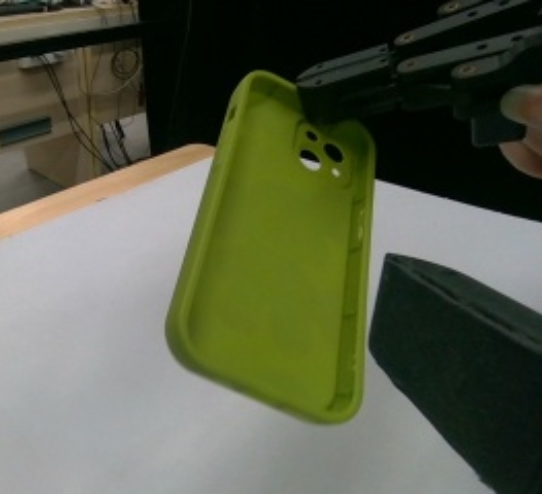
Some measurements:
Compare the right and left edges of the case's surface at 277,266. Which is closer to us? Left.
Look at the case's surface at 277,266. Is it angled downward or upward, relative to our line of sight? Up.
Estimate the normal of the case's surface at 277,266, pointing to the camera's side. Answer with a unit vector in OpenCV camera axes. (0.60, -0.37, -0.71)
